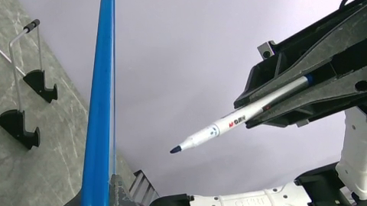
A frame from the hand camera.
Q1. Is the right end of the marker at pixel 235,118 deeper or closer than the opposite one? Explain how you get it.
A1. Ends: right 311,77; left 171,153
Axis, left to right (right, down, forward): [0.79, -0.39, 0.48]
Result: deeper

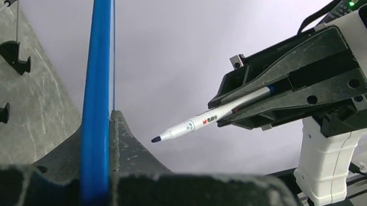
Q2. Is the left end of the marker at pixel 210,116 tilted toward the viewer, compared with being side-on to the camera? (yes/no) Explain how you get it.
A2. Ends: left 152,142; right 273,88
Axis, right to left (right, down, forward): [-0.78, 0.32, -0.54]
Result: yes

